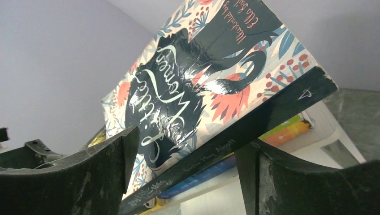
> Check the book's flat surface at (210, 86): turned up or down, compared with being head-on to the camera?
up
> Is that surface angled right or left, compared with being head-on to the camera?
left
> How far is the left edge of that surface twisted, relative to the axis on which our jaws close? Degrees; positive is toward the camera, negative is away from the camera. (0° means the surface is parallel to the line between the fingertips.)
-45
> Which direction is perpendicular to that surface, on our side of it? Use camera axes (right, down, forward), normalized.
x=-0.72, y=-0.24, z=-0.64
